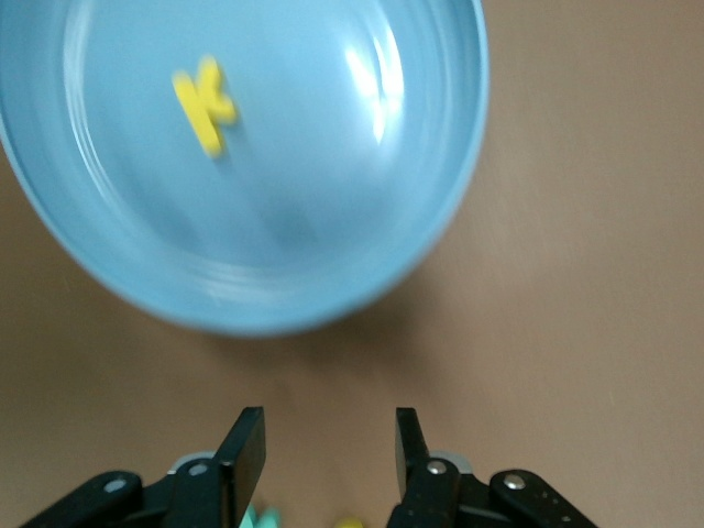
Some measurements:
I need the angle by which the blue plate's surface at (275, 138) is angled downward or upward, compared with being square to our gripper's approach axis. 7 deg down
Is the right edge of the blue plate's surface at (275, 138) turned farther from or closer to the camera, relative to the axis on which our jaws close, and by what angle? 3 deg closer
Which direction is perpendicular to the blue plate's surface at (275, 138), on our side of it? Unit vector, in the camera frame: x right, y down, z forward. (-0.06, 0.19, -0.98)
